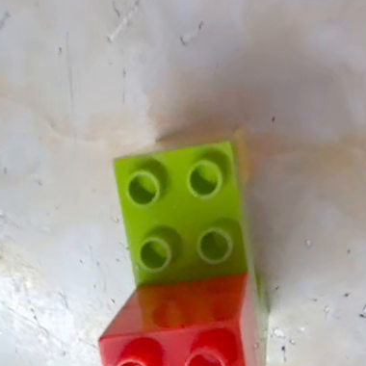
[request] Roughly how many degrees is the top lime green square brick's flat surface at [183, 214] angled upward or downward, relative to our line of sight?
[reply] down by 6°
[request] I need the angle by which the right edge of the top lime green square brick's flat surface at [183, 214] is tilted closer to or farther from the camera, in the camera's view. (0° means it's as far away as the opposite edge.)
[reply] closer by 9°
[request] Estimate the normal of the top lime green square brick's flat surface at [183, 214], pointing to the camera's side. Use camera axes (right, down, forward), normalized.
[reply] x=-0.15, y=0.06, z=-0.99
